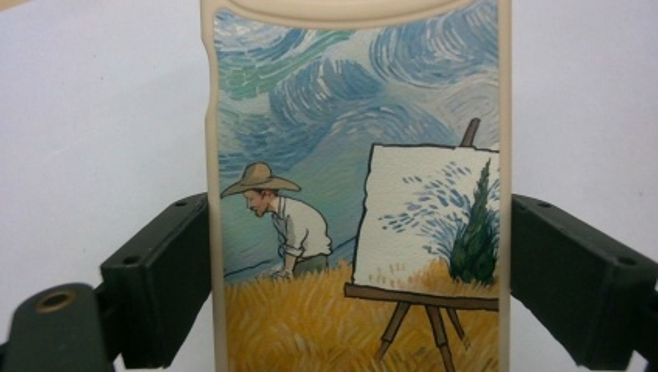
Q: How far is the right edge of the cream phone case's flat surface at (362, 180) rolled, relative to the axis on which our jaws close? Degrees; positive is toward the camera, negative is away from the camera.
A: 2
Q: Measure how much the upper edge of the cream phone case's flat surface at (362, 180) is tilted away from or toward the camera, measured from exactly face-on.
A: 0 deg
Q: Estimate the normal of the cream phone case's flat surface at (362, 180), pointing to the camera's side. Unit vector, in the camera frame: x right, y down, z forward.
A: (-0.04, 0.02, -1.00)
